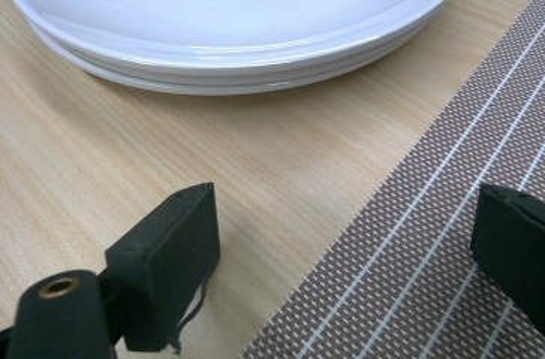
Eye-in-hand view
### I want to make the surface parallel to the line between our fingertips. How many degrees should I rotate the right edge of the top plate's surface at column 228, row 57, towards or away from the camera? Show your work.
Normal (right, down, forward): [-0.10, -0.50, -0.86]
Line between the fingertips: [0.99, 0.01, -0.13]
Result: Turn it towards the camera by 1°.

